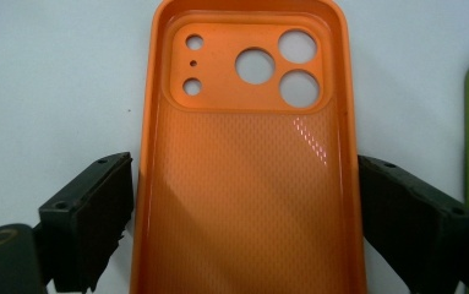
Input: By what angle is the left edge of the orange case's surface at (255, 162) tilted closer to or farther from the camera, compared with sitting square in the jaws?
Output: Farther by 2°
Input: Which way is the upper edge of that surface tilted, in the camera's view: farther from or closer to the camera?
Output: Farther
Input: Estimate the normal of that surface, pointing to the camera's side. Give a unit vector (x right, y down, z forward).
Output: (0.05, -0.21, -0.98)
